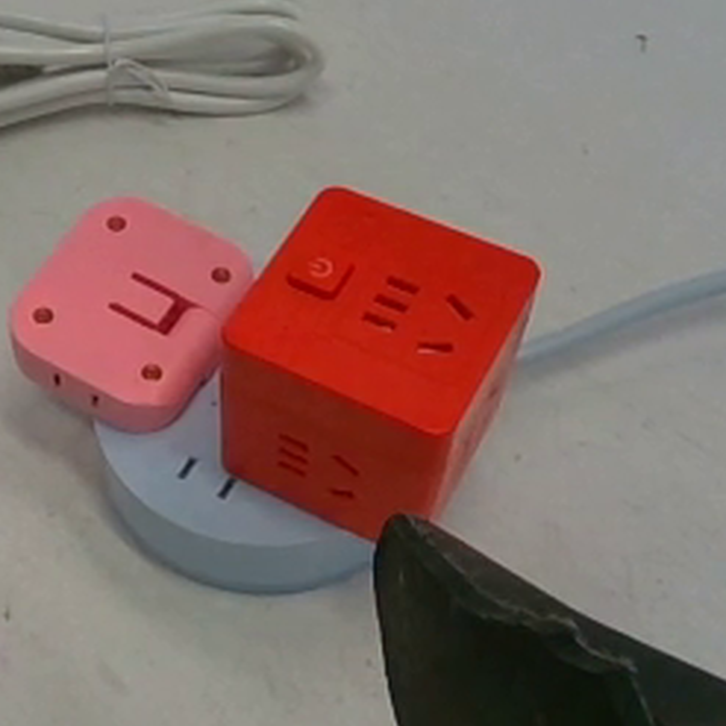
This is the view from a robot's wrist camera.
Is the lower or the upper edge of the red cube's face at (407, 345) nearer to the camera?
the lower edge
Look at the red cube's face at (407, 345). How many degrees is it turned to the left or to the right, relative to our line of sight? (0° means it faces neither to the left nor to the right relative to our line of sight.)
to the right by 8 deg
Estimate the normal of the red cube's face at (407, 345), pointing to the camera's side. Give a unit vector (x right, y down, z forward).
(0.09, -0.58, -0.81)
